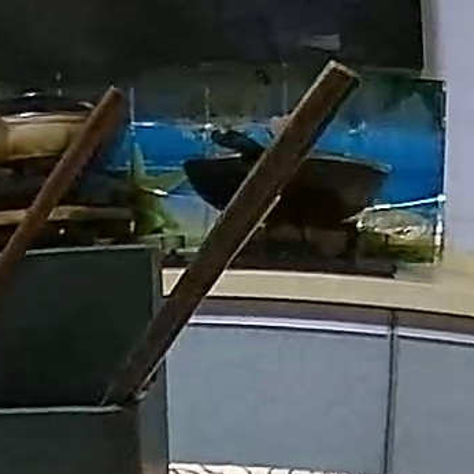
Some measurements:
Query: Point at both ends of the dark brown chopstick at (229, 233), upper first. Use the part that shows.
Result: (349, 69) and (114, 406)
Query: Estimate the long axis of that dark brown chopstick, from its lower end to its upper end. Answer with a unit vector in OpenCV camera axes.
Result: x=0.53, y=-0.80, z=-0.27
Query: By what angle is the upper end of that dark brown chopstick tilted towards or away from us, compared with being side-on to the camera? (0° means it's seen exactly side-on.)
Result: 17 deg towards
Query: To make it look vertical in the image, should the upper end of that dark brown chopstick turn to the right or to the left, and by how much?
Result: turn it 35 deg left
